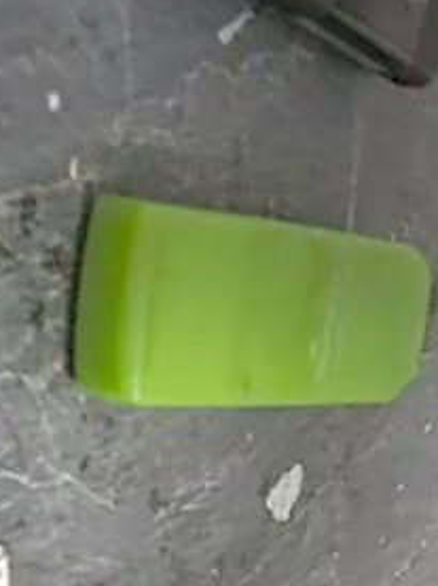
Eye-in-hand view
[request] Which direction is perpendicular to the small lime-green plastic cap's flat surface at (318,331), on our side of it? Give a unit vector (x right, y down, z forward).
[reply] (0.81, 0.15, -0.57)
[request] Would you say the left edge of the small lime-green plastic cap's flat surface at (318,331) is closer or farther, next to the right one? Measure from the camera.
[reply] closer
